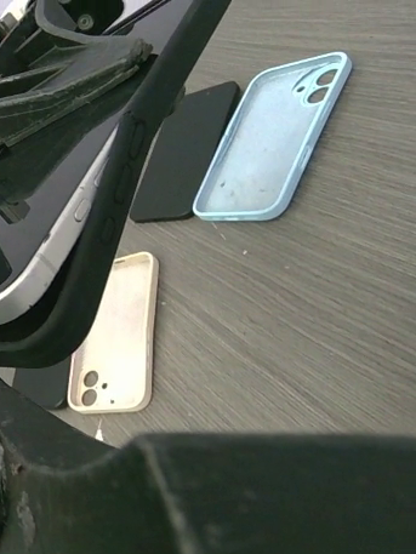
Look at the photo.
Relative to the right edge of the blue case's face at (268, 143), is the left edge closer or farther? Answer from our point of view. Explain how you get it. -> Normal (right, down, forward): x=-0.47, y=-0.46, z=-0.75
Result: farther
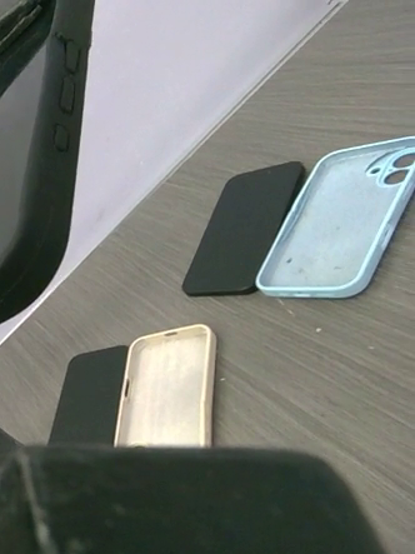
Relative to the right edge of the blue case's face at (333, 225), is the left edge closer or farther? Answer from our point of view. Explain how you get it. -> Normal (right, down, forward): x=-0.47, y=-0.61, z=-0.64
Result: farther
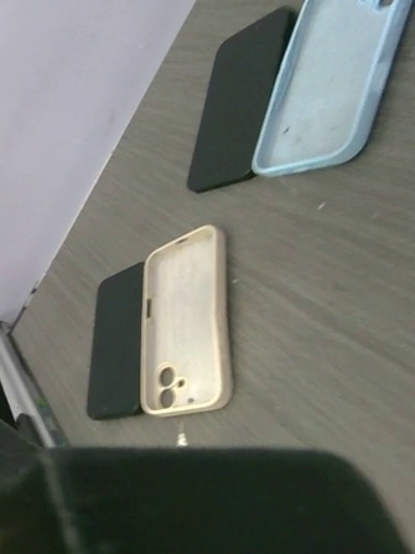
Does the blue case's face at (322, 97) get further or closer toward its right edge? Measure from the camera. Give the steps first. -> Normal (right, down, forward): x=-0.70, y=-0.30, z=-0.65
Result: closer
